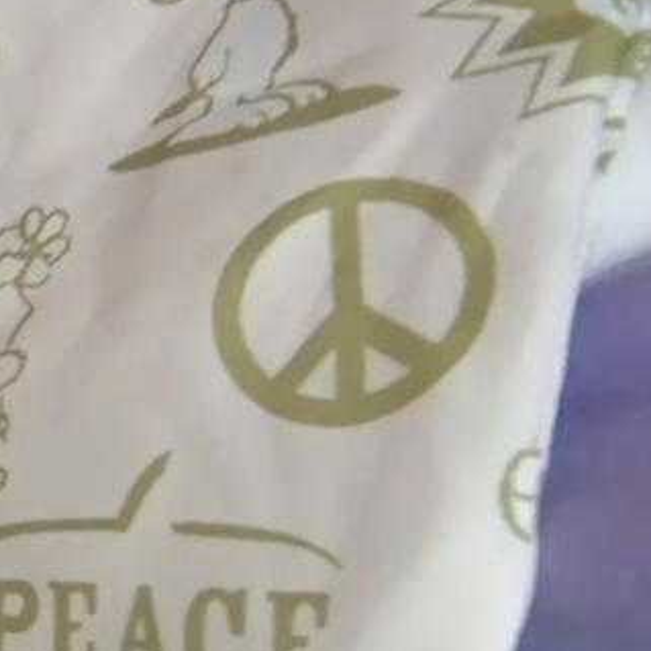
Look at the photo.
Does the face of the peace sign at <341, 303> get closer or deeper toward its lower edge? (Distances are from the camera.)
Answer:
Closer.
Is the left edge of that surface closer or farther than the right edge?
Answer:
Farther.
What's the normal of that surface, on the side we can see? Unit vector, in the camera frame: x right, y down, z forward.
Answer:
[-0.30, -0.44, -0.84]
